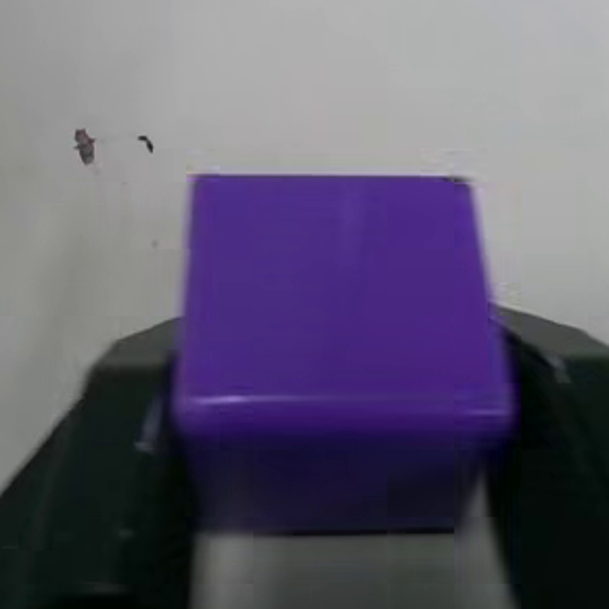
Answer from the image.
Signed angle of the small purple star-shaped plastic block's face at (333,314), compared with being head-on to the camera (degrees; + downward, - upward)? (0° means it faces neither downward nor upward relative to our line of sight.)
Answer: -31
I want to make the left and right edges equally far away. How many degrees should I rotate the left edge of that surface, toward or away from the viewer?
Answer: turn it 6 deg away from the viewer
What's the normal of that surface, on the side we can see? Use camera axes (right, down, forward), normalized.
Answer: [0.06, -0.52, -0.85]
